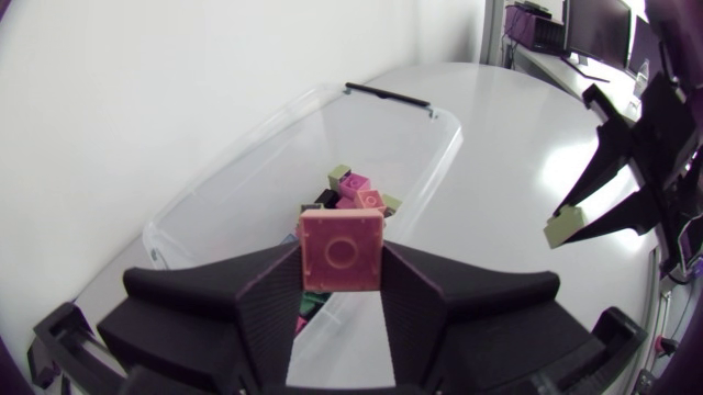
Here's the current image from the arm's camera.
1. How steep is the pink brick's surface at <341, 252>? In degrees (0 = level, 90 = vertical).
43°.
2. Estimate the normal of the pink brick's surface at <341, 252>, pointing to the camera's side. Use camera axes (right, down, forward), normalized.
x=0.02, y=0.06, z=-1.00
